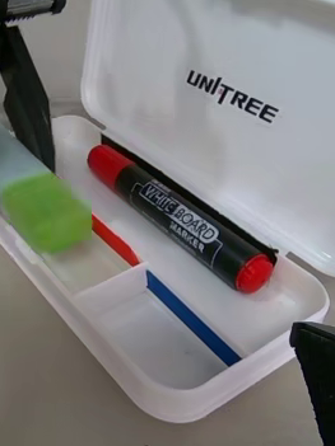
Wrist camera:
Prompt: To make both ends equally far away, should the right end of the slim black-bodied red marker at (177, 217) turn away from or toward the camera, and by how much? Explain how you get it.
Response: Ends: right (263, 285); left (91, 150)
Axis, left to right (right, down, forward): x=0.63, y=0.51, z=-0.58
Result: turn it 37 degrees away from the camera

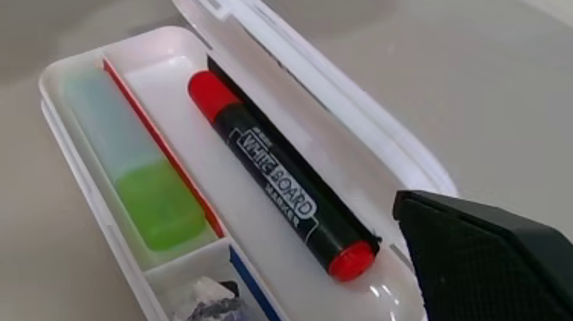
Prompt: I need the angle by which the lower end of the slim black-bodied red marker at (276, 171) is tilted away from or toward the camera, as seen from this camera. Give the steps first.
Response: Ends: lower (359, 275); upper (196, 73)
Axis, upper to lower (right, down, forward): x=0.53, y=0.65, z=-0.55
Result: 34 degrees toward the camera

